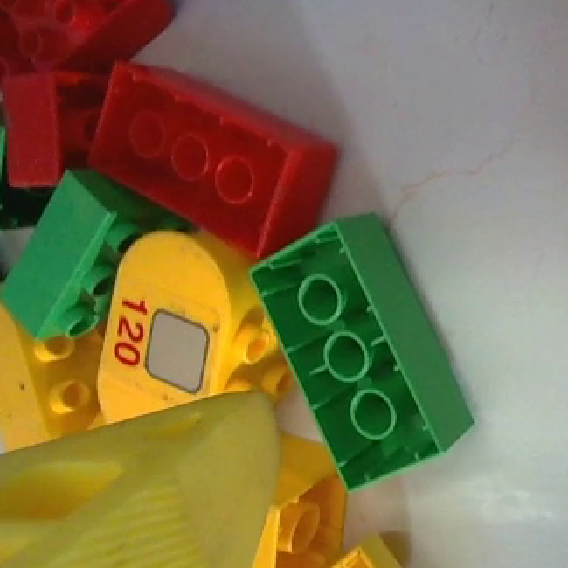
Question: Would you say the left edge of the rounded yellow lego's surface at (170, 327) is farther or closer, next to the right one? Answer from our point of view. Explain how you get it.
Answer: Normal (right, down, forward): x=-0.62, y=0.18, z=-0.77
Result: Farther

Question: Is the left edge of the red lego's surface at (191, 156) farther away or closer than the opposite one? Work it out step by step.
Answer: Normal (right, down, forward): x=-0.59, y=0.09, z=-0.80
Result: Farther away

